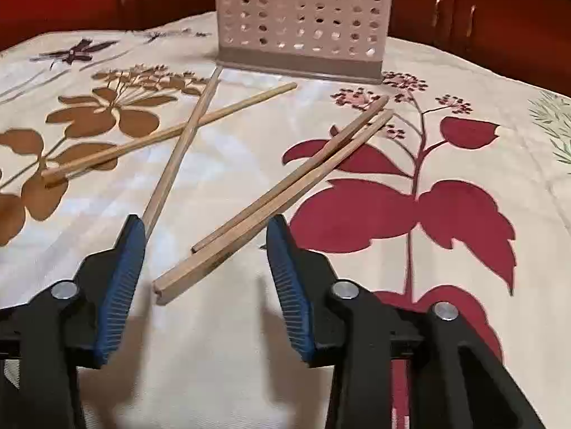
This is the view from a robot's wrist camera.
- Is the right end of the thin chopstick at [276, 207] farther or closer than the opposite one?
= farther
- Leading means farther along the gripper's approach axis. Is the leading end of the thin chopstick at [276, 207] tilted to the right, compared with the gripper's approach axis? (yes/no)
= yes
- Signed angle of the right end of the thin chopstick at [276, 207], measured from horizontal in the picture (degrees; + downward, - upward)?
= -38
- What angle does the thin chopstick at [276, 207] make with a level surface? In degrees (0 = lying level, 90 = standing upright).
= 0°
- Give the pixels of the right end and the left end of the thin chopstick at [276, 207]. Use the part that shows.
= [391, 109] and [152, 295]
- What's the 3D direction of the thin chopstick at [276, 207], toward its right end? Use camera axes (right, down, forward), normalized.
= (0.62, -0.50, 0.60)
